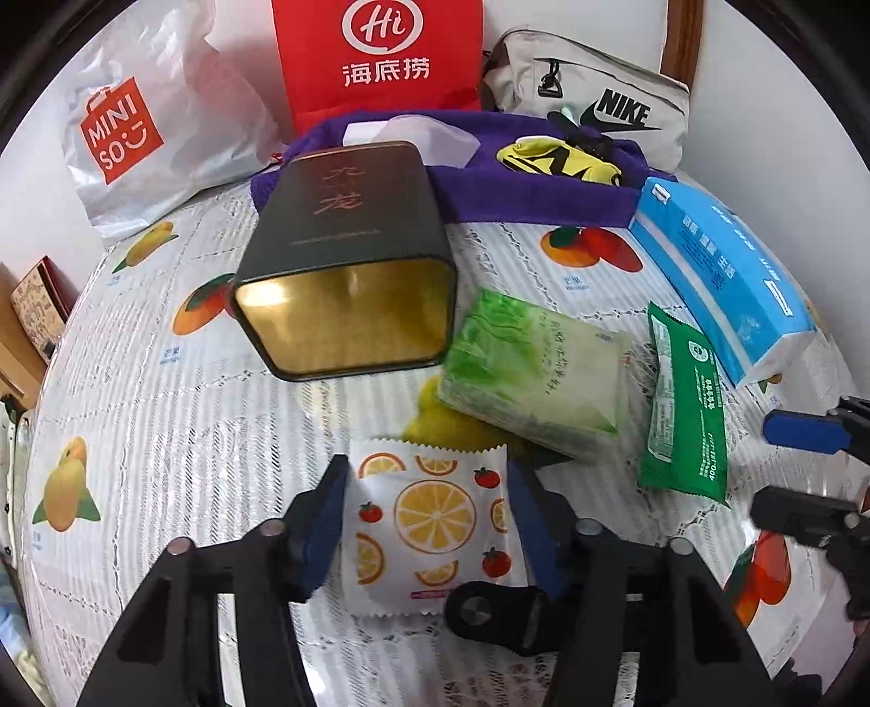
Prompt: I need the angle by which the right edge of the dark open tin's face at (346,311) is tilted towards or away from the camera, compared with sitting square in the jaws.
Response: Away from the camera by 7°

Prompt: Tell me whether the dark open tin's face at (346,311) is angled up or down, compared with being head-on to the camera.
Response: Down

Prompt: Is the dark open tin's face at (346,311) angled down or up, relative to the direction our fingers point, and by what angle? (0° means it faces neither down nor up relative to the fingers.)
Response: Down by 43°

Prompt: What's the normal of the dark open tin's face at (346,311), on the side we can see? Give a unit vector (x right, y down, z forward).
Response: (0.14, 0.81, -0.57)

